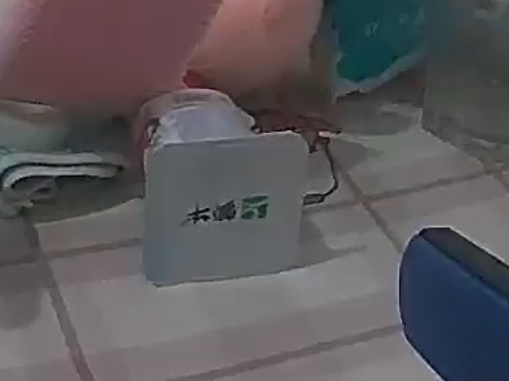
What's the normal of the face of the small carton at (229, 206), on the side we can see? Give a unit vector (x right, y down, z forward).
[0.28, 0.43, -0.86]
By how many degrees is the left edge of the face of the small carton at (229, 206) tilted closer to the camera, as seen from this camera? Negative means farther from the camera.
17
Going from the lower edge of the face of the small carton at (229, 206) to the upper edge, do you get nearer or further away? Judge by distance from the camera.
nearer
